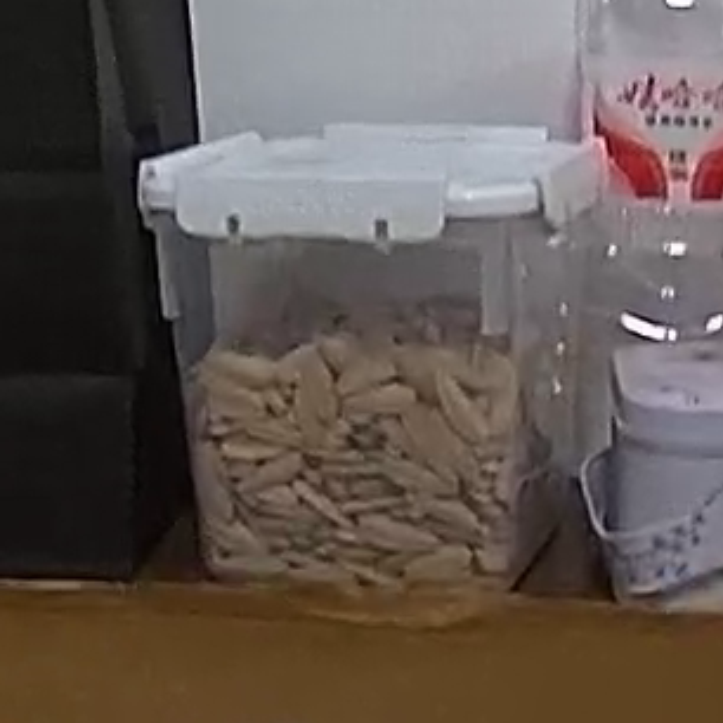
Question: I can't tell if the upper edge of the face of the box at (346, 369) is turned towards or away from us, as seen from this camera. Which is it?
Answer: towards us

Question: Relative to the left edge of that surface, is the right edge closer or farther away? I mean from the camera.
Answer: closer

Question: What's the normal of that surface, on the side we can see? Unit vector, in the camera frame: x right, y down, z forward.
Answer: x=-0.28, y=0.25, z=-0.93

